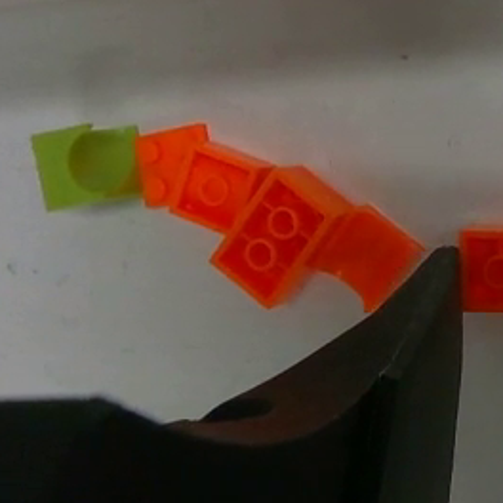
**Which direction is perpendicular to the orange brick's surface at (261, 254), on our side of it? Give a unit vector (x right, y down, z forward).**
[-0.42, 0.08, -0.90]

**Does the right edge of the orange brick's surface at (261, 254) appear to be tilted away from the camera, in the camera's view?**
no

